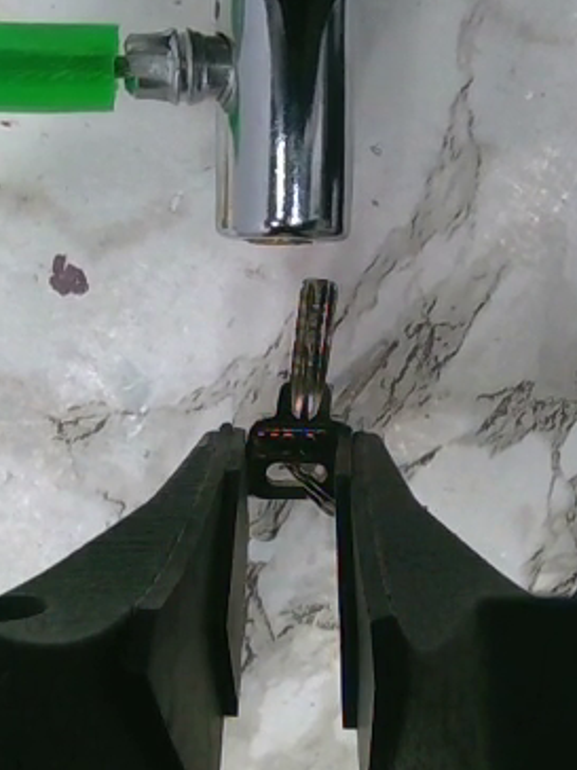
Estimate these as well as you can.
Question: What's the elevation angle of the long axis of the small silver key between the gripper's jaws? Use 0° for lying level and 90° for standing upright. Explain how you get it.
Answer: Ends: lower (306, 420); upper (318, 279)
Axis, upper to lower (right, down, forward): [-0.09, 0.83, -0.55]
Up: [-0.01, 0.21, -0.98]
Result: 45°

